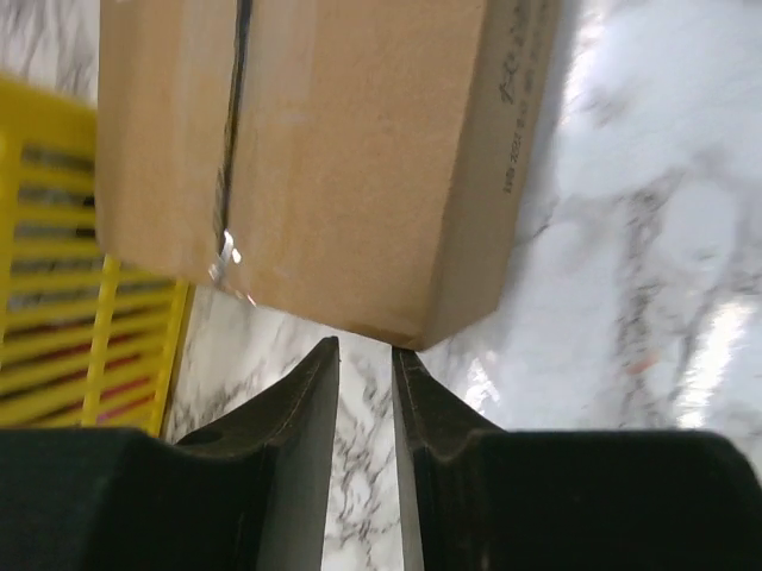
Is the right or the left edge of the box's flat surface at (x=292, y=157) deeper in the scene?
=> left
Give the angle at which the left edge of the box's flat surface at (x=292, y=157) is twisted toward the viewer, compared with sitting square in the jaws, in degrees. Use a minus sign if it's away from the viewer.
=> -25
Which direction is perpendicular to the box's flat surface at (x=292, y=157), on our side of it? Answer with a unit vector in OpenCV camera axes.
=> x=-0.44, y=0.12, z=-0.89
